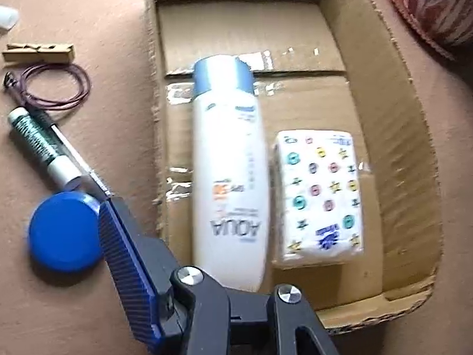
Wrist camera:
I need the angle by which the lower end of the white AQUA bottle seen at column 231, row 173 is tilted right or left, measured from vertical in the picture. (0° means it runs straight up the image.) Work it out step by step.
Ends: lower column 228, row 293; upper column 218, row 55
Result: 3° right
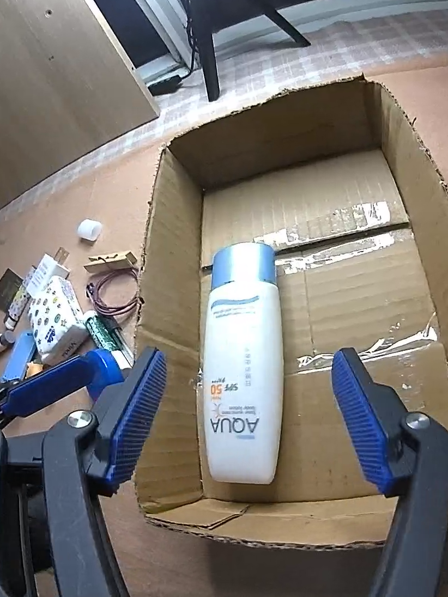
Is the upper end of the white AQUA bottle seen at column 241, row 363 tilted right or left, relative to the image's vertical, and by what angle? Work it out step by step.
Ends: upper column 245, row 242; lower column 238, row 483
Result: 2° right
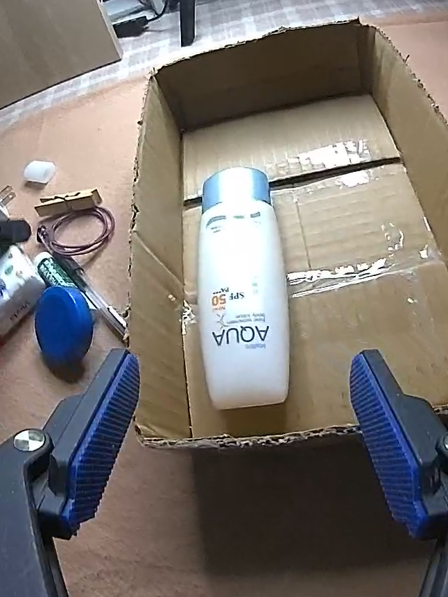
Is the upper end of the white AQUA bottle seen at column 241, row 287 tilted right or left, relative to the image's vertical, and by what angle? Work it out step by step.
Ends: upper column 235, row 167; lower column 247, row 407
Result: 3° left
